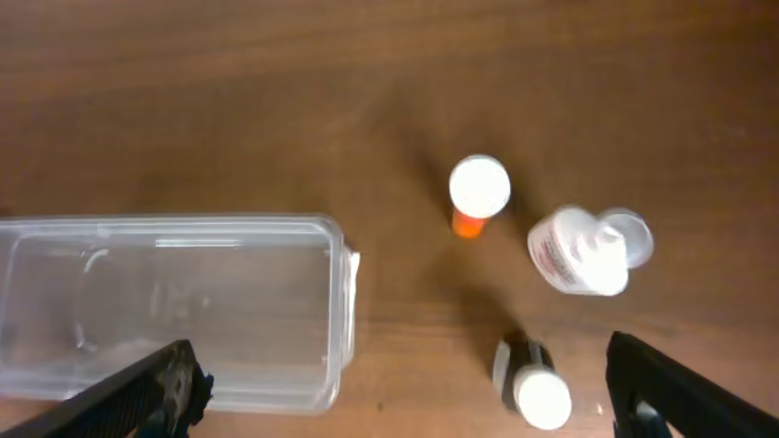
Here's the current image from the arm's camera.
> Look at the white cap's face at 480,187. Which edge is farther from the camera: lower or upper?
Upper.
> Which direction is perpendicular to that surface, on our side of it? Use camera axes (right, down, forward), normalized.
(-0.12, -0.15, -0.98)
